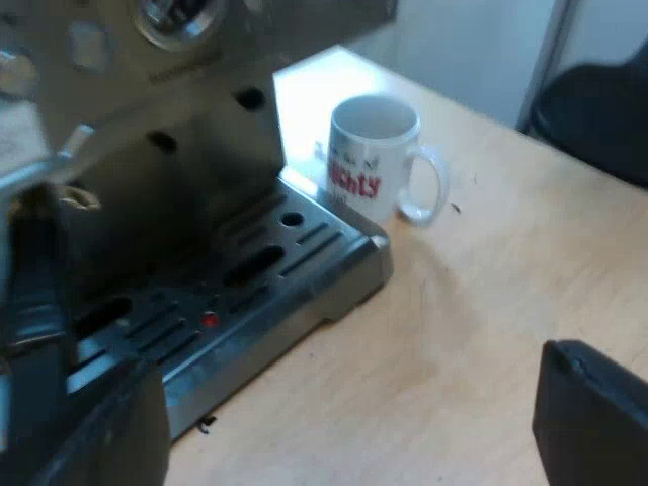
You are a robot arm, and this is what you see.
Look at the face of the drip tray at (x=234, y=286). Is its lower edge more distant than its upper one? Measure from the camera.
No
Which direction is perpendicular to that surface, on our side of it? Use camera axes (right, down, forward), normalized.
x=0.04, y=-0.72, z=-0.70
